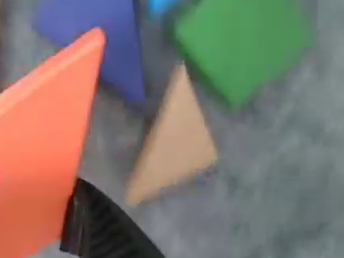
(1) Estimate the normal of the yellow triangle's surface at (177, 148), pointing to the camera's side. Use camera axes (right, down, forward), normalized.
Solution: (0.34, 0.17, -0.92)
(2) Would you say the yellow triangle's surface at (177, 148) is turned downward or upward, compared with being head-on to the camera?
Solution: down
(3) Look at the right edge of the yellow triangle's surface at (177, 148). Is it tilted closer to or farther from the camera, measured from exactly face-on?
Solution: farther
